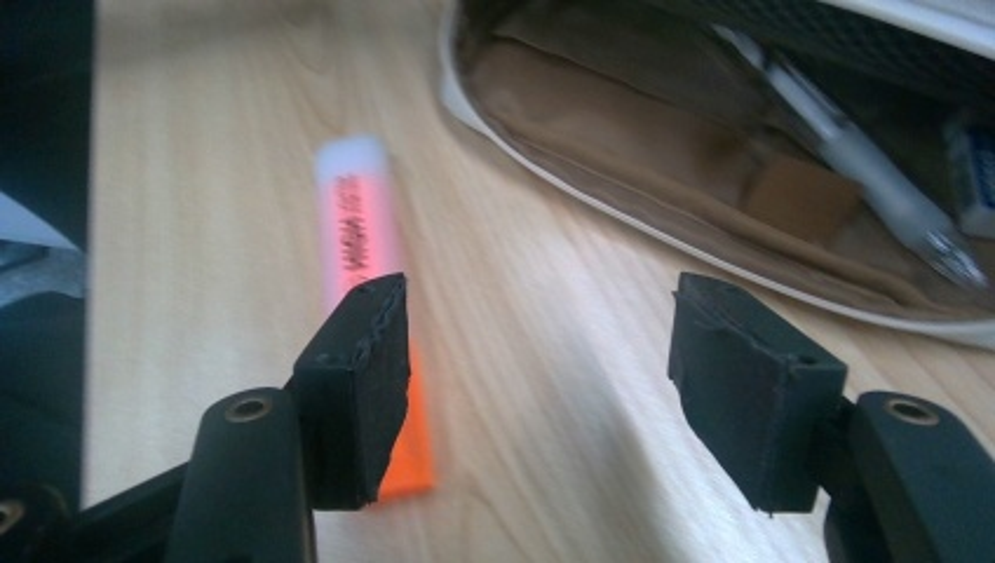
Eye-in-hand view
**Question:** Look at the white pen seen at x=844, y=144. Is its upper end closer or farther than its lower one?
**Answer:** farther

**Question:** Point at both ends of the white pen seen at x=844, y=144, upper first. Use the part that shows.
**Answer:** x=724, y=17 and x=983, y=288

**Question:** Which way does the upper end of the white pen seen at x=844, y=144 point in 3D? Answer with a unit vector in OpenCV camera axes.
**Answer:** (-0.32, -0.82, 0.48)

